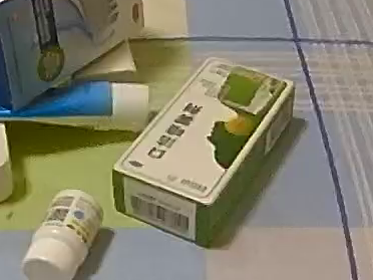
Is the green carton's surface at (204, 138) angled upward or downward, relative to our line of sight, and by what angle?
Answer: Up by 49°.
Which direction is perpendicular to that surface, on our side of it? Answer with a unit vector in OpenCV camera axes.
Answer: x=0.01, y=-0.75, z=-0.66
